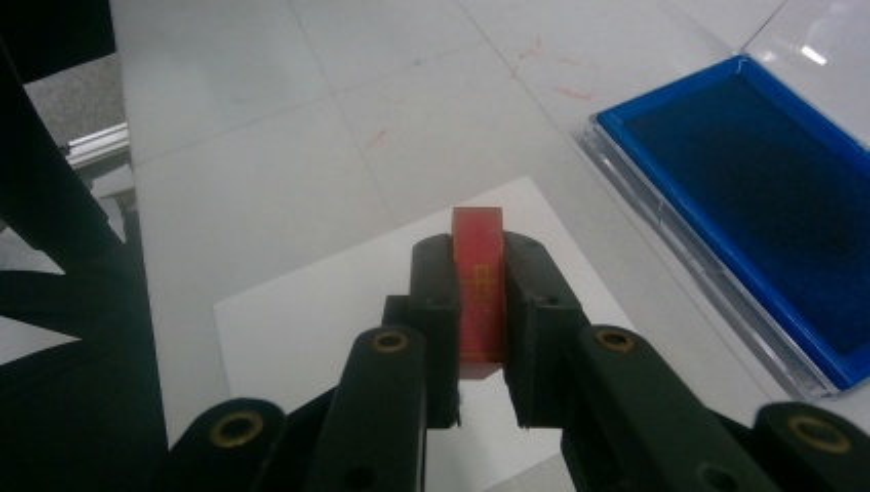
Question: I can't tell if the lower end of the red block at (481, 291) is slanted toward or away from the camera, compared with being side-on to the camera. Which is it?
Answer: Toward the camera

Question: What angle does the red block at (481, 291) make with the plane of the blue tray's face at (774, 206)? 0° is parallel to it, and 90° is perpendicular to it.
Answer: 3 degrees

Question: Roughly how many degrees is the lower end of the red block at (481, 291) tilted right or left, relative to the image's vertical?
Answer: 2 degrees right

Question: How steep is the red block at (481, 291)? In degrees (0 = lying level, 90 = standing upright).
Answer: 2 degrees

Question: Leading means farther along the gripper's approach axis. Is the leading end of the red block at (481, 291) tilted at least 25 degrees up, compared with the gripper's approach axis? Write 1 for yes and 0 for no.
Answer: 1

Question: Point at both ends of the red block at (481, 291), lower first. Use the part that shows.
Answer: (485, 378) and (478, 207)

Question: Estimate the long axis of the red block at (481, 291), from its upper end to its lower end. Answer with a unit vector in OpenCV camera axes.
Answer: x=-0.01, y=0.90, z=-0.44

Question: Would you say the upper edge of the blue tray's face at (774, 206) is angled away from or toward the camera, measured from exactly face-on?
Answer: Away from the camera

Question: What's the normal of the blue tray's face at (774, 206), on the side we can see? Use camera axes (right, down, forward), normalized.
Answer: x=-0.05, y=-0.47, z=-0.88

